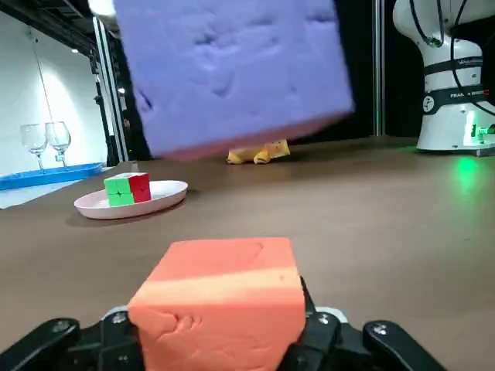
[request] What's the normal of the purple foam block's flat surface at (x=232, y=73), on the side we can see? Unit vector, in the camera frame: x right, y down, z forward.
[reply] (-0.04, 0.01, -1.00)
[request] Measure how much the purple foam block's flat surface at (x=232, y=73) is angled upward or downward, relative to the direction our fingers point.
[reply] 6 degrees up
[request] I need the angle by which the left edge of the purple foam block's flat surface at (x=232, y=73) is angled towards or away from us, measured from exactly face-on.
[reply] 5 degrees away
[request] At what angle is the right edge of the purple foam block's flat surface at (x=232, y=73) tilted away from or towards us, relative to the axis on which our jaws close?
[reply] 1 degree towards
